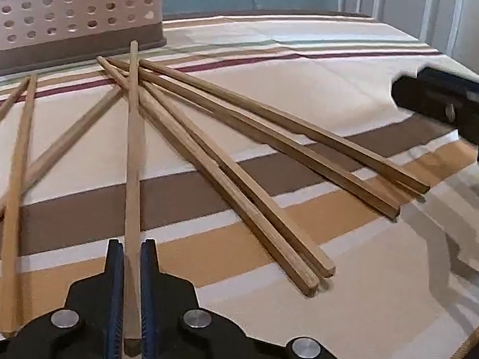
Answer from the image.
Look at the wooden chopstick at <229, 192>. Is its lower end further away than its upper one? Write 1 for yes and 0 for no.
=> 0
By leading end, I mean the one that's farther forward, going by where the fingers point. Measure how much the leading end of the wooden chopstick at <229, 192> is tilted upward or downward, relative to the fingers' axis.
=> 21° up
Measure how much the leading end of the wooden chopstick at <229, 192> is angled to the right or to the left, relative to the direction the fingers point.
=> 23° left
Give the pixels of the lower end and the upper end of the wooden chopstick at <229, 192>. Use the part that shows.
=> <316, 291> and <138, 95>
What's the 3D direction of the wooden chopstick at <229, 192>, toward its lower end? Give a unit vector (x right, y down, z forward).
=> [0.58, 0.58, -0.58]
